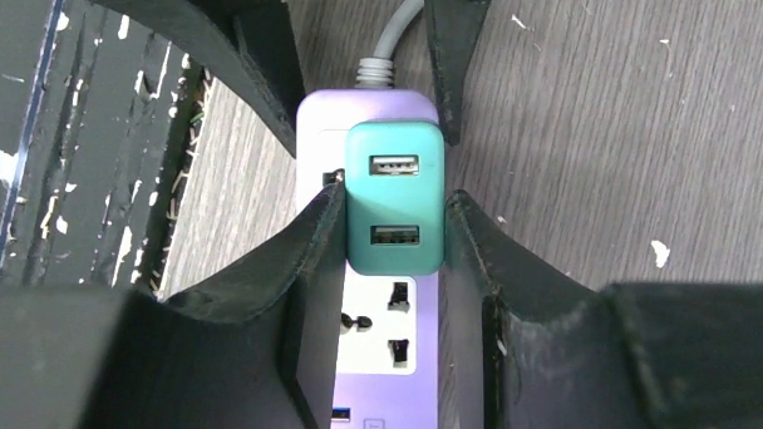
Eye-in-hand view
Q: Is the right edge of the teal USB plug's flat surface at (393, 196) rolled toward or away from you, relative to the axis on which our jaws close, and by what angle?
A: toward by 2 degrees
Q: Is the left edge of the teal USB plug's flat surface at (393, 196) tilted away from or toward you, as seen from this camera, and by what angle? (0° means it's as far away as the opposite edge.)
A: away by 3 degrees
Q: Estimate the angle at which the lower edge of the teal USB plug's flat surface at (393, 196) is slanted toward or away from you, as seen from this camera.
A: away by 5 degrees
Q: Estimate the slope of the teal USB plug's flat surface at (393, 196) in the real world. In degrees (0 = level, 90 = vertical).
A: 2 degrees
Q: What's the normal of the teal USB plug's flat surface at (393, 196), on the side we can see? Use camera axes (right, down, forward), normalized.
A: [-0.07, 0.12, -0.99]
